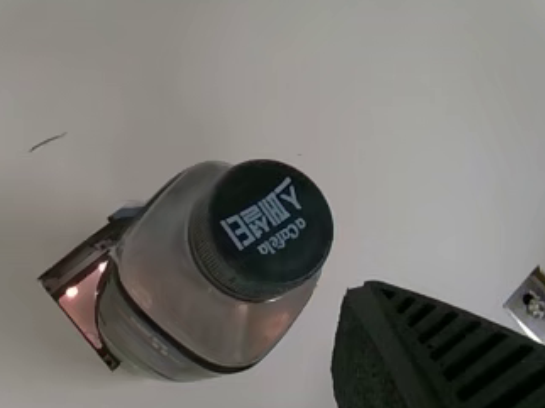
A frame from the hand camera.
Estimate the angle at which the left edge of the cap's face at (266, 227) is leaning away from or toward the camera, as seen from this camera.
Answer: toward the camera by 23°
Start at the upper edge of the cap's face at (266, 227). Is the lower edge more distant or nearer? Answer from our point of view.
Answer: nearer
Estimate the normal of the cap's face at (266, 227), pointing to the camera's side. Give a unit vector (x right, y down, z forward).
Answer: [0.39, -0.28, -0.88]
